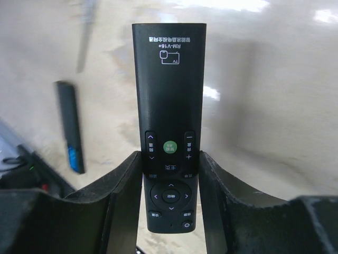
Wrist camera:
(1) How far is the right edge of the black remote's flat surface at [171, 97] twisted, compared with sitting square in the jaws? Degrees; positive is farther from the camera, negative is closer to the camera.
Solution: -1
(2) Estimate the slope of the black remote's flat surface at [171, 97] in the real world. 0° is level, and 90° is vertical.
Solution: 35°.
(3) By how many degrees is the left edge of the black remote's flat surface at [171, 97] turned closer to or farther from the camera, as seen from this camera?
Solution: 1° farther.
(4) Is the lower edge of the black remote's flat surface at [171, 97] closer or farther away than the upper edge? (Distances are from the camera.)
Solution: Farther away.
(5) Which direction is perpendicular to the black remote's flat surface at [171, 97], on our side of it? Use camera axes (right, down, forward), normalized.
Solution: [-0.03, 0.36, -0.93]
